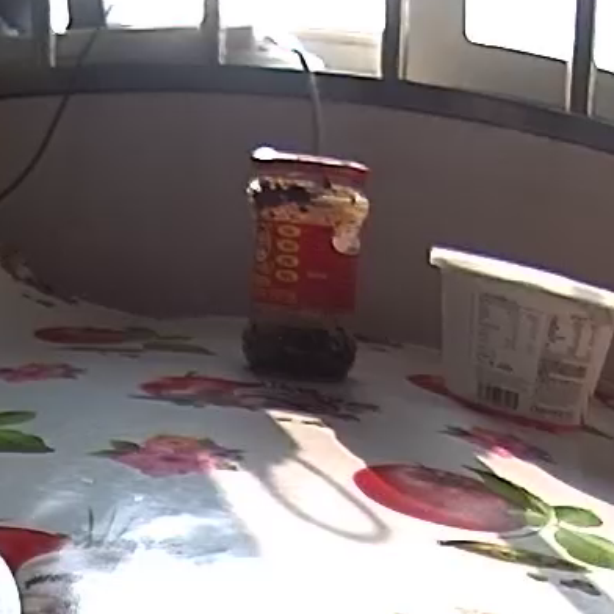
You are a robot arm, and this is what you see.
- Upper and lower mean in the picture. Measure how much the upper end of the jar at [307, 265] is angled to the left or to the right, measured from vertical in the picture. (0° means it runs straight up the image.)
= Right by 3°
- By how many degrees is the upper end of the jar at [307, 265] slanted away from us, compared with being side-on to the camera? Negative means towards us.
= -6
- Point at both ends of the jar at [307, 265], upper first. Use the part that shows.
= [312, 151] and [301, 381]
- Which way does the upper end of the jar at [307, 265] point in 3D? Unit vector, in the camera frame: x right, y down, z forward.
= [0.08, -0.99, -0.14]
